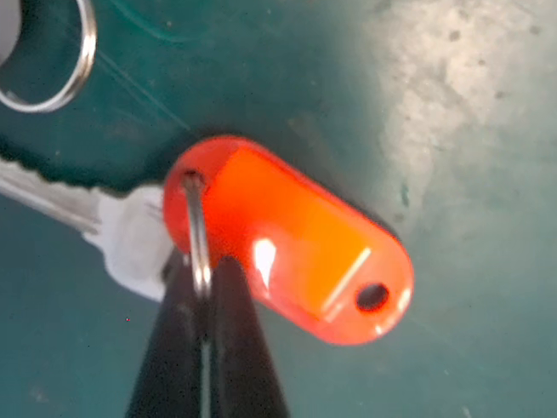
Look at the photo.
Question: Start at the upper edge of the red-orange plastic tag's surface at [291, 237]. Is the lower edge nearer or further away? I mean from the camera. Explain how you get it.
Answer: Normal (right, down, forward): [0.06, 0.45, -0.89]
Result: further away

